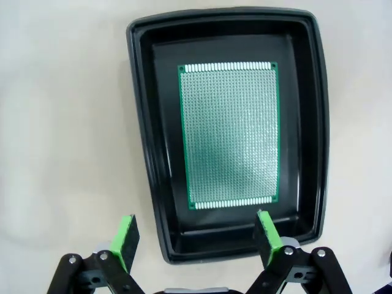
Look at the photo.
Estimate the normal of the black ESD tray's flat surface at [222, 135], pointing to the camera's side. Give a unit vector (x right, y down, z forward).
[0.01, 0.21, -0.98]

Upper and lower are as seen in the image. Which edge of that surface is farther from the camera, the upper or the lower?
The lower edge.

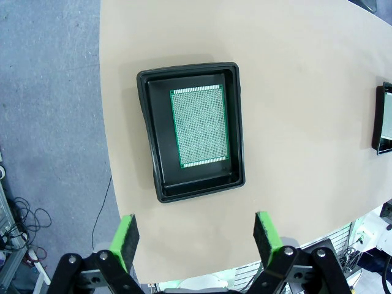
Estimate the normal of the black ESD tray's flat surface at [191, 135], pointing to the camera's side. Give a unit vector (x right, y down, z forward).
[0.23, 0.25, -0.94]

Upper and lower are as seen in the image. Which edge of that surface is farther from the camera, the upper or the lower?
The lower edge.

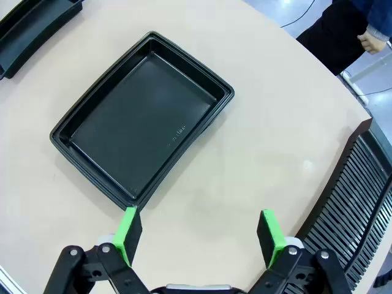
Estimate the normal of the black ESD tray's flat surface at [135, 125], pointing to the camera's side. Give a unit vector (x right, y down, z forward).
[0.15, -0.17, -0.97]

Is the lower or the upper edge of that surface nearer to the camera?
The lower edge.

